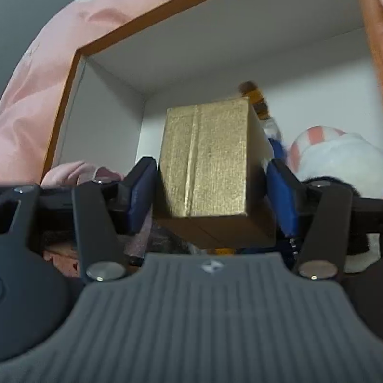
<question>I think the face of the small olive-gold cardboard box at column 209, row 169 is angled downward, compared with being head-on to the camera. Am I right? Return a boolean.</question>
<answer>false</answer>
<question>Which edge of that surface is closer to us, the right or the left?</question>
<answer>right</answer>
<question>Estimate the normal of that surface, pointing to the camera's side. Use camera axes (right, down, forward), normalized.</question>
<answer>x=-0.41, y=-0.33, z=-0.85</answer>
